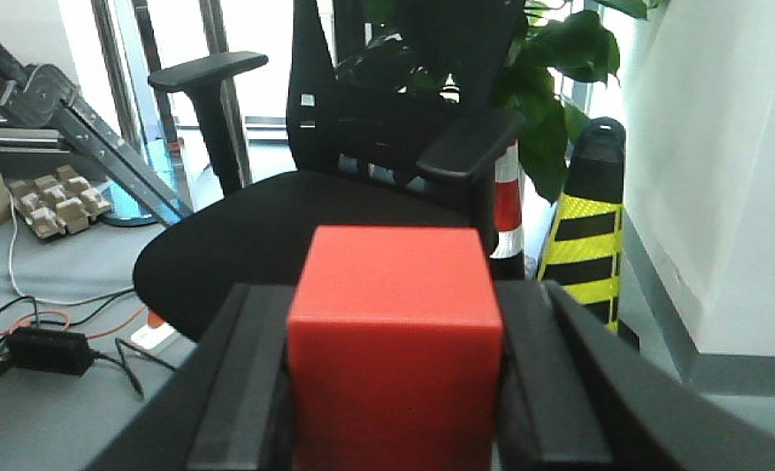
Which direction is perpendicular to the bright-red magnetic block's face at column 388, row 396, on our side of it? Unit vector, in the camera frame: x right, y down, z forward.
(-0.01, 0.51, -0.86)

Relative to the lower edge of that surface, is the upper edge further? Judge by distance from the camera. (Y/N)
N

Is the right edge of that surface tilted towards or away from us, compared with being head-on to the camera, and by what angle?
Towards us by 1 degree.

